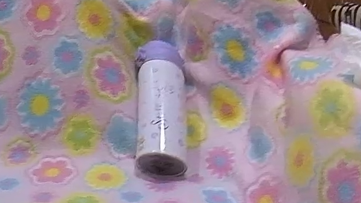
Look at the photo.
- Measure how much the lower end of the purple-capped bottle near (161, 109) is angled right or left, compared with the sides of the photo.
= Right by 3°
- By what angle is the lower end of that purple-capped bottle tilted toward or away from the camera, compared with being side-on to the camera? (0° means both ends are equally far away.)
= Toward the camera by 35°
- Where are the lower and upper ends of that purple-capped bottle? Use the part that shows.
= (163, 180) and (155, 40)
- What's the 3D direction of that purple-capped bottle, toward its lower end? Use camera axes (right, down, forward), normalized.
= (0.02, 0.82, -0.58)
